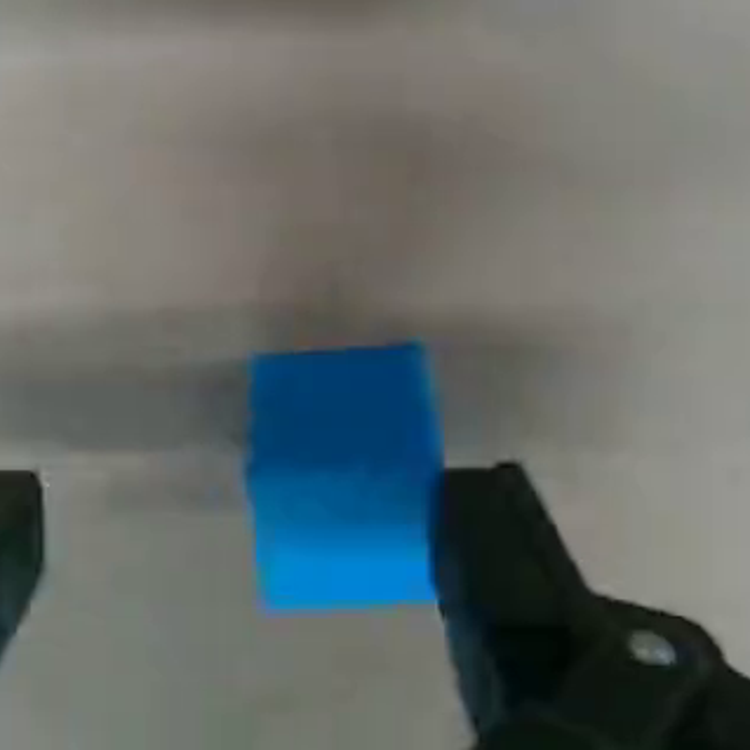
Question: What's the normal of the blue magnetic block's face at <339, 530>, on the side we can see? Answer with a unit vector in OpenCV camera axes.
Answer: [0.02, 0.53, -0.85]

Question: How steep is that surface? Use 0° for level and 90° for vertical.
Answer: 4°

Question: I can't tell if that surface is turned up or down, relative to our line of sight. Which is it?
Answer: down

